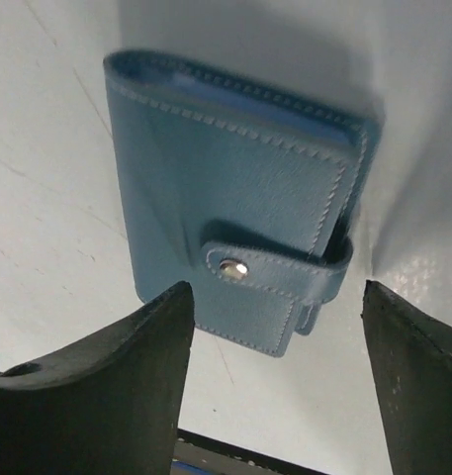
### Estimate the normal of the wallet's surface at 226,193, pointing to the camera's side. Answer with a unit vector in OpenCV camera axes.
[-0.40, 0.64, -0.66]

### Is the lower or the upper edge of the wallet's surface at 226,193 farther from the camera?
lower

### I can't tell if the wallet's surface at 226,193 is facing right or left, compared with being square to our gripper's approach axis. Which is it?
left

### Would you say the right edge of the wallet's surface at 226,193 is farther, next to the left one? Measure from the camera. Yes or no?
no

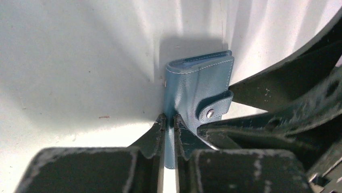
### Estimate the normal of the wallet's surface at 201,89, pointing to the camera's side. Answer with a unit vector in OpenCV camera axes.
[0.56, 0.39, -0.73]

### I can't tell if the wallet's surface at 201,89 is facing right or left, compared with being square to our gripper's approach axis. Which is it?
right

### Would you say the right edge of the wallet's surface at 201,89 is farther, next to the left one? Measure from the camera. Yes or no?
yes

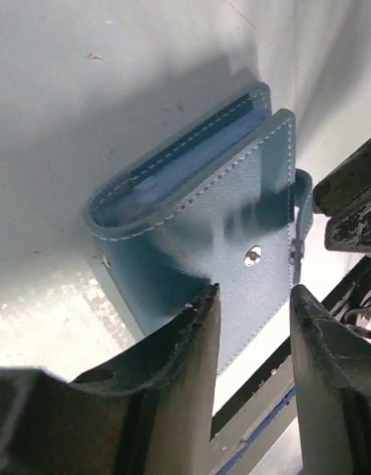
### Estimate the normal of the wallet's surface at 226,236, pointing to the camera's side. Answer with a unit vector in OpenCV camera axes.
[0.66, 0.44, -0.61]

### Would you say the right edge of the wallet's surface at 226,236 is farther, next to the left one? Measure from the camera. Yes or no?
yes

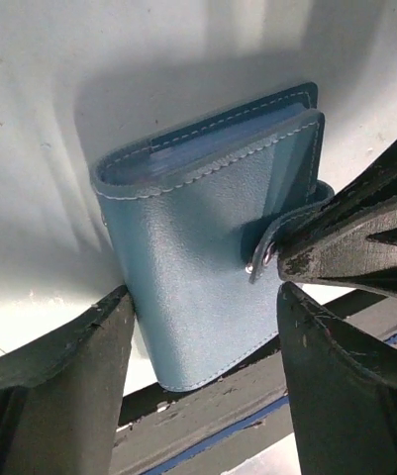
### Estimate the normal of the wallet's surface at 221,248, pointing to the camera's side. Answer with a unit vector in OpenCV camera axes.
[0.53, 0.51, -0.67]

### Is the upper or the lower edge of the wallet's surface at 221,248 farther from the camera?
lower

